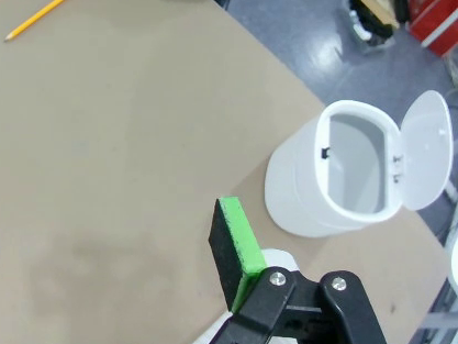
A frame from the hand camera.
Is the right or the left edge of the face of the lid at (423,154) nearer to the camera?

the right edge

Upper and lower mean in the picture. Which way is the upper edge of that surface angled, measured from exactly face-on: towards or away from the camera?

away from the camera

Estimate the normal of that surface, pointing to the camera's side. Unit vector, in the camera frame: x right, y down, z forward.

[-0.99, -0.13, -0.05]

